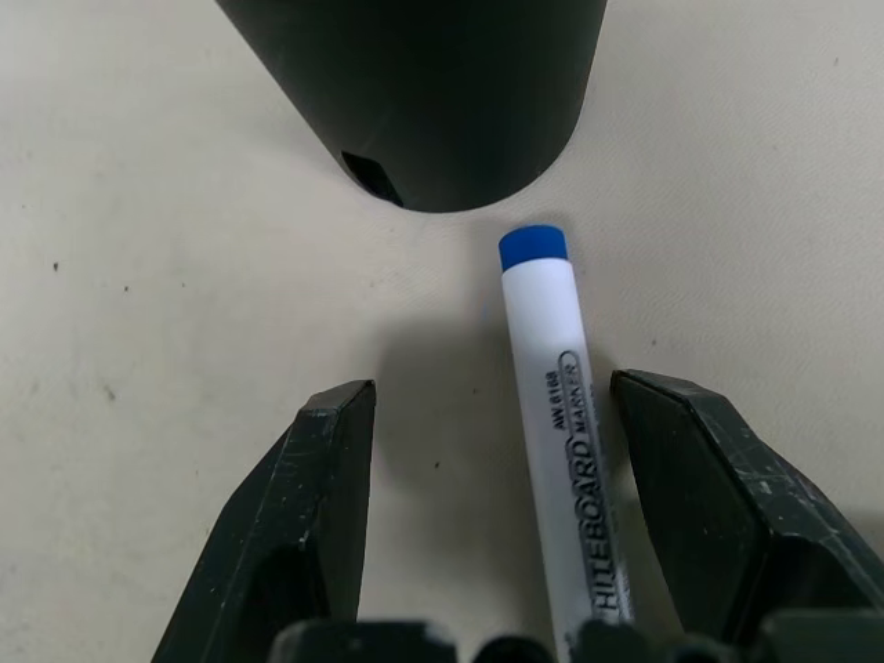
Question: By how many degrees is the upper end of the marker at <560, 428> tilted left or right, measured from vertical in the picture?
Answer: left by 9 deg

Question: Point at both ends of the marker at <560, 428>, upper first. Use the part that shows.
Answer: <529, 226> and <594, 661>

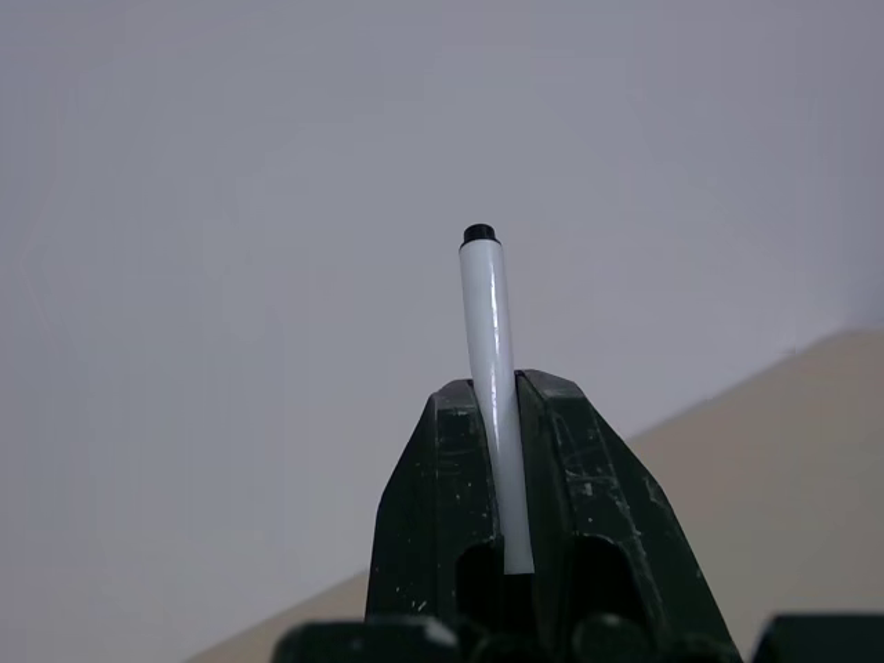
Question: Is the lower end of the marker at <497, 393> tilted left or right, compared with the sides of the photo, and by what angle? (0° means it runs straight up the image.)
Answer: right by 7 deg

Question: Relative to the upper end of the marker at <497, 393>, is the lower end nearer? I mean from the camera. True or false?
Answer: true

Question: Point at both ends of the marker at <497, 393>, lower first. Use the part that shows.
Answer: <520, 574> and <475, 224>

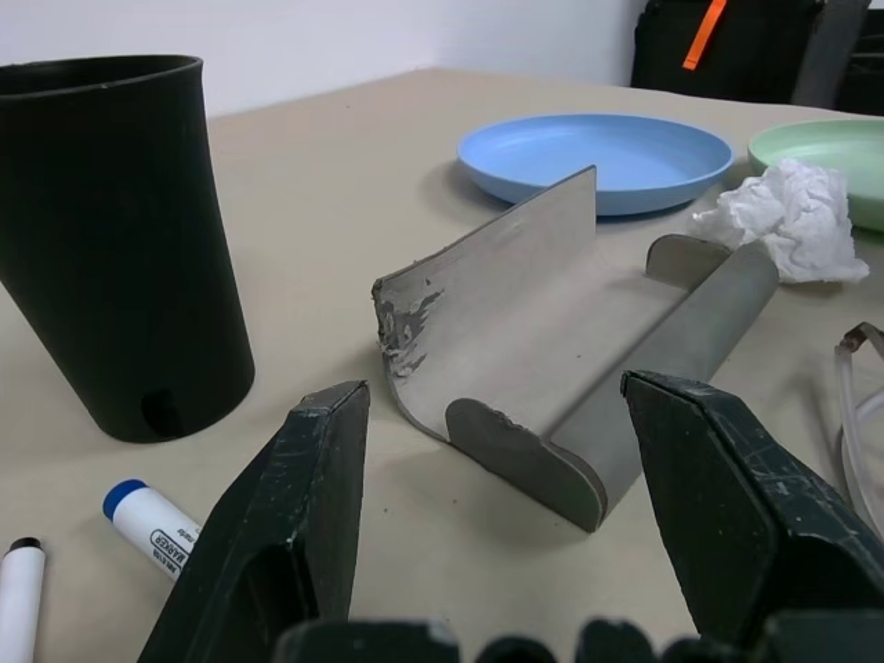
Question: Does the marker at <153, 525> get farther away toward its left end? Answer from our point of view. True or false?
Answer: true

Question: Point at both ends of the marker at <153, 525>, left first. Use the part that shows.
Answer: <113, 488> and <193, 562>

